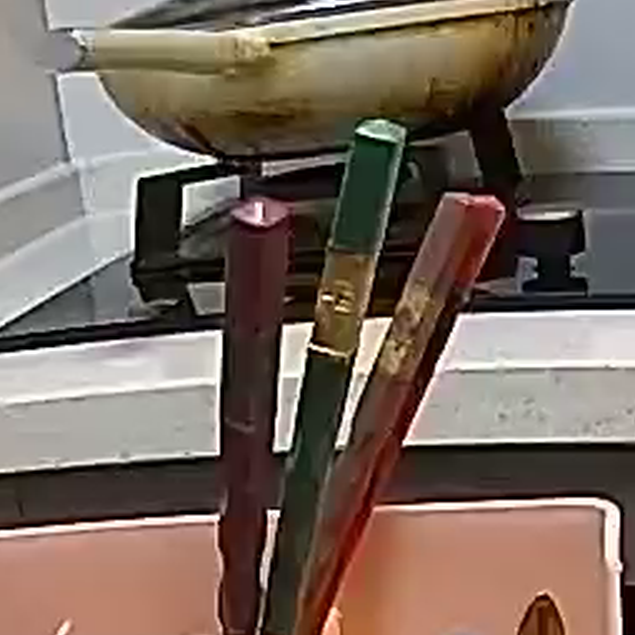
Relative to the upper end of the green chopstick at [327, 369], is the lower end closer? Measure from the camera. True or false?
False
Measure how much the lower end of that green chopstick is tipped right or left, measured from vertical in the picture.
11 deg left
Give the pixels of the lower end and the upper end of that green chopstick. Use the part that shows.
[279, 621] and [381, 120]
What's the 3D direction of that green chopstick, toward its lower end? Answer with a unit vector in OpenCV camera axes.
x=-0.15, y=0.85, z=0.50
